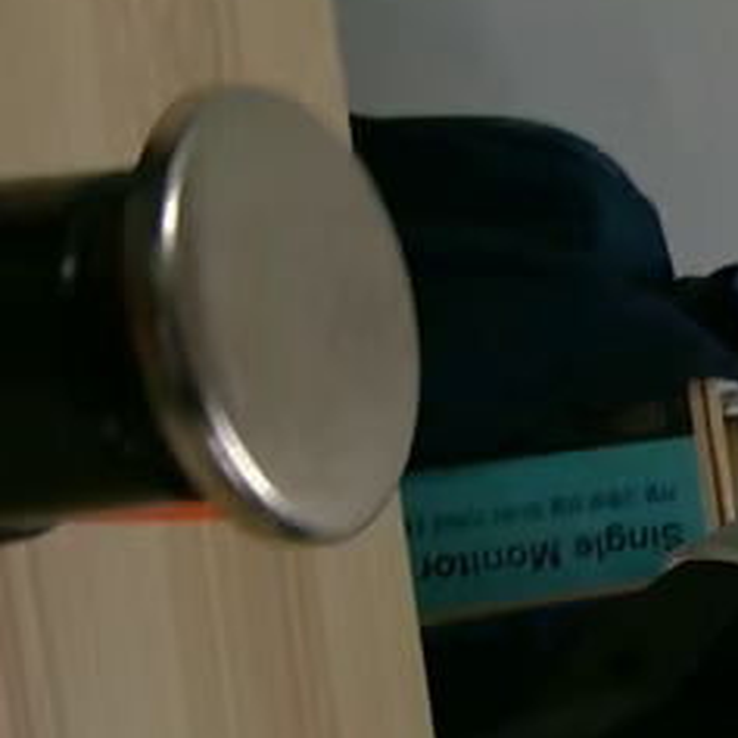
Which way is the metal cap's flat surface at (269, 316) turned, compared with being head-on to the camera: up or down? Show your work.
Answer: Normal (right, down, forward): (0.88, -0.16, -0.44)
Result: up
